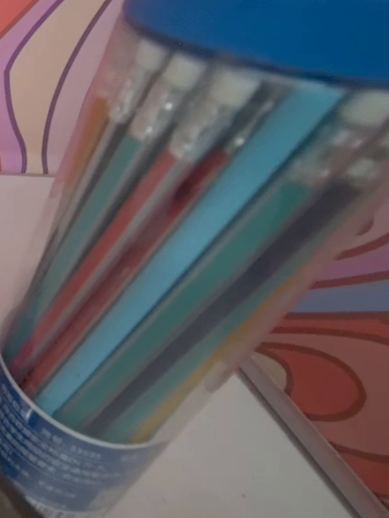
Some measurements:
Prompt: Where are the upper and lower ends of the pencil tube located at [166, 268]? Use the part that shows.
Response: [327, 84] and [43, 409]

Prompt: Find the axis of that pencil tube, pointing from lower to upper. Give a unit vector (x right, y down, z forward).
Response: x=0.52, y=-0.70, z=-0.50

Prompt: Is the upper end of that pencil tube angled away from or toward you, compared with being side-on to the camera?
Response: Toward me

